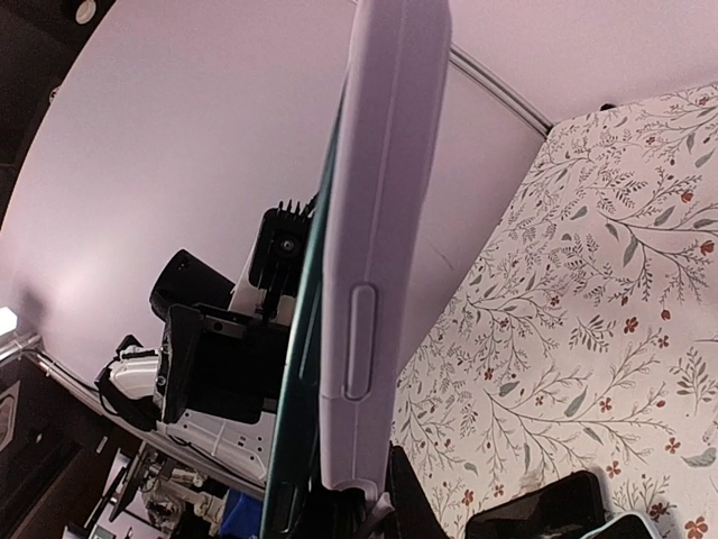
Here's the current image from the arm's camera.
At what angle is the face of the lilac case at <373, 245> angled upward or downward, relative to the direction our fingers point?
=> Upward by 7°.
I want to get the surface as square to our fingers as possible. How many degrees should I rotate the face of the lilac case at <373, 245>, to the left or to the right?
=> Turn it to the left by 5°.
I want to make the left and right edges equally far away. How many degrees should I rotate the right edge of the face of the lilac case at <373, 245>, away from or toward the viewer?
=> Turn it toward the viewer by 7°.
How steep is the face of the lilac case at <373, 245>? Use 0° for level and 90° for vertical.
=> 87°.
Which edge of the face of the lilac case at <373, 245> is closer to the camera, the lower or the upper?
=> The upper edge.
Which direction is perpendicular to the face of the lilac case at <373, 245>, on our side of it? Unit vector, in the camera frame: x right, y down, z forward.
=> x=0.08, y=0.31, z=-0.95
